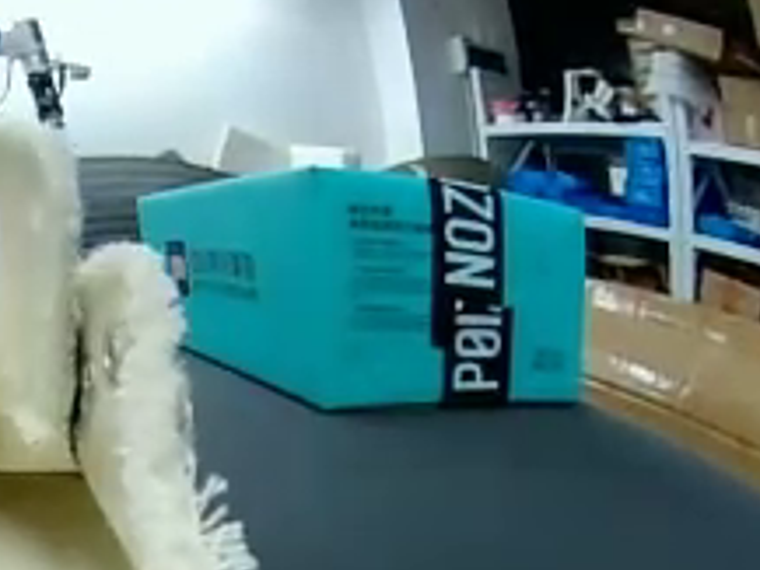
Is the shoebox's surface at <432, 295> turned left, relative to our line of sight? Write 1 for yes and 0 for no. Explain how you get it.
Normal (right, down, forward): (0.55, 0.10, -0.83)
Result: 0
